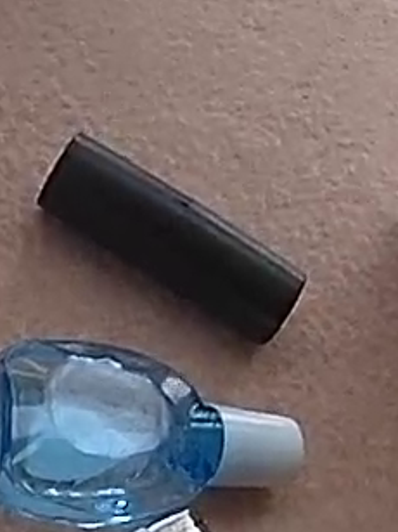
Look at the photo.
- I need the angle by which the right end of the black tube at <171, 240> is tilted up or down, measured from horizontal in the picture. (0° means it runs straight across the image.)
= Down by 34 degrees.
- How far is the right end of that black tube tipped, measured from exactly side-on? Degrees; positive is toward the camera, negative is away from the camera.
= -1
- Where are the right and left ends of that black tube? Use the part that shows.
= <288, 320> and <52, 164>
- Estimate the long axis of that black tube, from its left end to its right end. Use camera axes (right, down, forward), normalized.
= (0.83, 0.55, 0.06)
